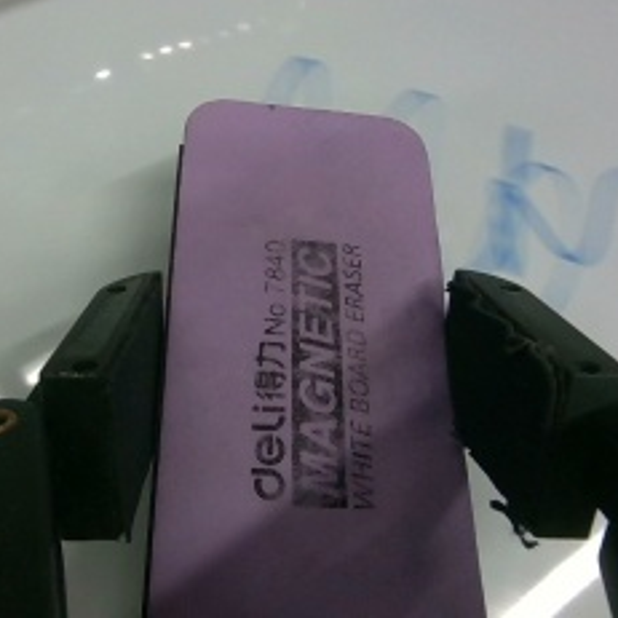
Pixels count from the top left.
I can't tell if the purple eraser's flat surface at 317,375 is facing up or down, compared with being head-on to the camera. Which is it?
up
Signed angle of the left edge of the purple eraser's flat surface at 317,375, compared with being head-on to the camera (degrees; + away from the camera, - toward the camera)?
-12
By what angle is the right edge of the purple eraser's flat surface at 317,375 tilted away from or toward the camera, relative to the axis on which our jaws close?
away from the camera by 6 degrees
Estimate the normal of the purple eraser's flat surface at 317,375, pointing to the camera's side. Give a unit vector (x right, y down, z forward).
(0.19, -0.38, -0.90)
